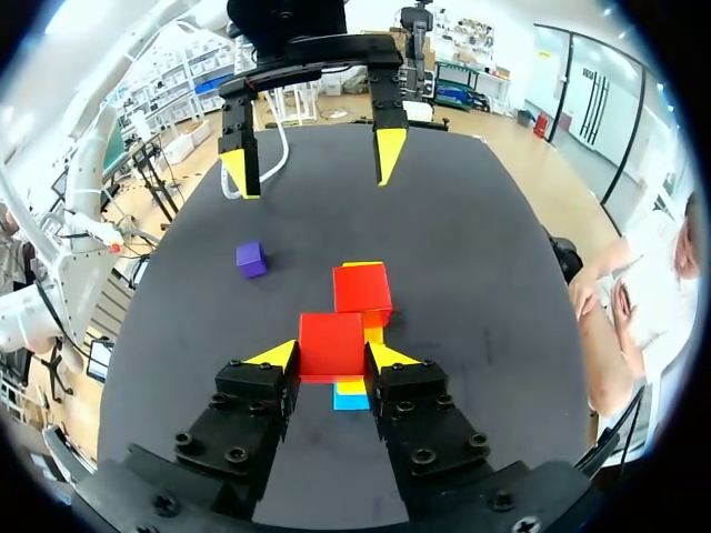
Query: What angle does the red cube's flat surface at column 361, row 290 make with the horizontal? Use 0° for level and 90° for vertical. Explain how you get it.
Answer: Normal (right, down, forward): (0.00, -0.54, -0.84)
Up: (0.00, -0.56, -0.83)
Result: 2°
